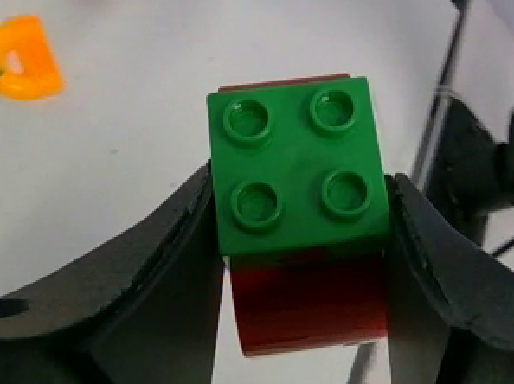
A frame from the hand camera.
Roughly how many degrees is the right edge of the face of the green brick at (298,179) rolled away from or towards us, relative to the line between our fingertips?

3 deg away

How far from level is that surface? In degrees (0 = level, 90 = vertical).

42 deg

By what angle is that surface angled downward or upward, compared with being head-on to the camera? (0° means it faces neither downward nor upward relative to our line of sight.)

17 deg up

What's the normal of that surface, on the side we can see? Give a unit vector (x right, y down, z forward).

x=-0.05, y=-0.27, z=-0.96

